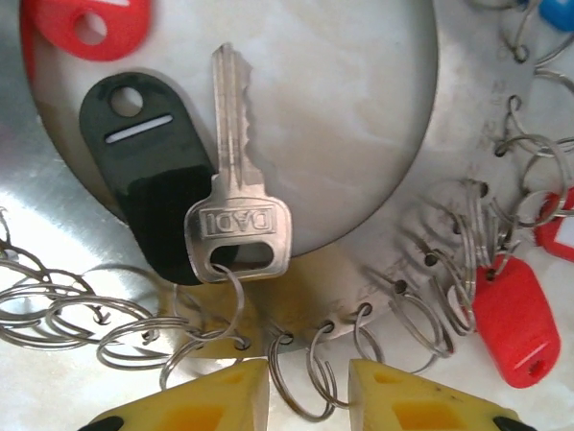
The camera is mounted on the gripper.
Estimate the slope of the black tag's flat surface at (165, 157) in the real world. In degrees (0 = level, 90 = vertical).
9°
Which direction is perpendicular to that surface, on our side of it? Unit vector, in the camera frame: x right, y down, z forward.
[0.15, 0.04, -0.99]
